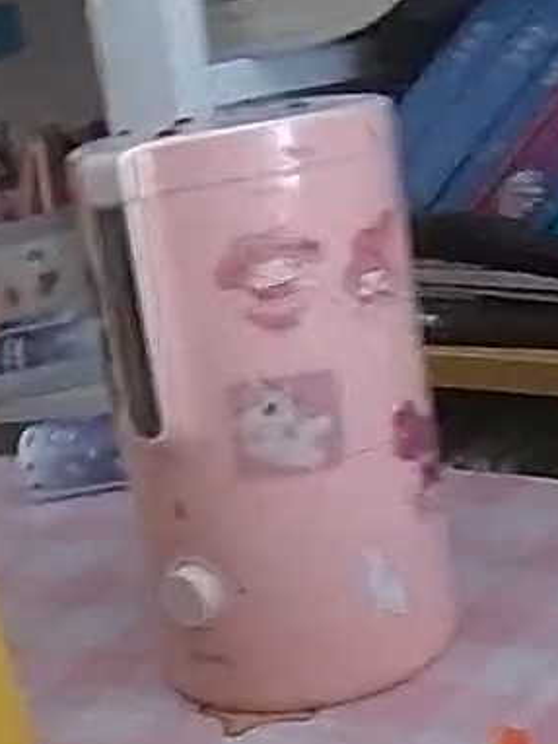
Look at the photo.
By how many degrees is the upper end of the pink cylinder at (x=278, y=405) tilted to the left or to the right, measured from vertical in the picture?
8° left.
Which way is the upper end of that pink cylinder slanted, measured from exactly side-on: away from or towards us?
Towards.
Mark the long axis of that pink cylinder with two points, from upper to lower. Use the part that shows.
(x=240, y=110) and (x=321, y=705)
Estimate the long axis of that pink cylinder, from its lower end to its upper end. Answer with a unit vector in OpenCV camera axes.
x=-0.14, y=-0.96, z=-0.23
